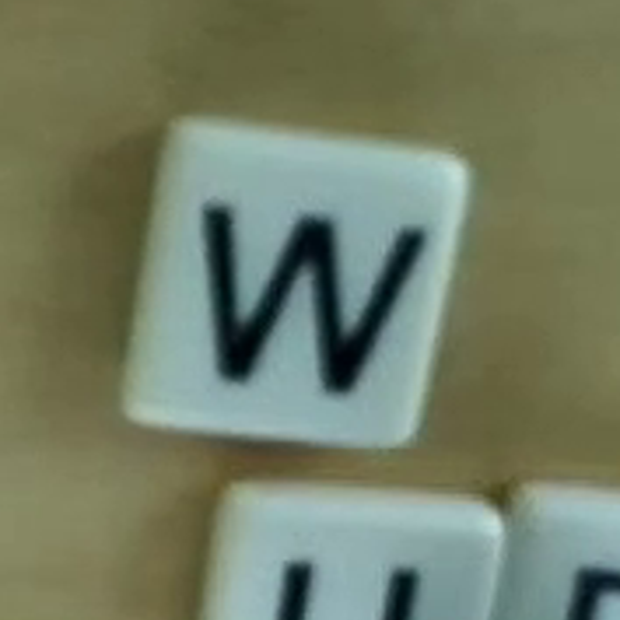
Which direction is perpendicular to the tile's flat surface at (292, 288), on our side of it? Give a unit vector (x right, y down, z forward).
[0.16, 0.35, -0.92]

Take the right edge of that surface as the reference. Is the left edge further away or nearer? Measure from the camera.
nearer

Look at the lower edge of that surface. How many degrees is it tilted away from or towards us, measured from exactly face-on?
20 degrees away

